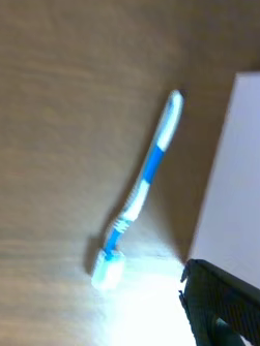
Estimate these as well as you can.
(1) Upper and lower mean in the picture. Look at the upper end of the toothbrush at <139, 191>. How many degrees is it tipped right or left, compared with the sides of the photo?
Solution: 25 degrees right.
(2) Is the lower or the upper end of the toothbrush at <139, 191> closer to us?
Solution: The upper end.
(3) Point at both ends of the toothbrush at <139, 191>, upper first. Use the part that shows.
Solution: <184, 92> and <94, 287>
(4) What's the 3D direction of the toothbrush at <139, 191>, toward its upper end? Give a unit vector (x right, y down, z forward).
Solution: (0.39, -0.91, -0.12)
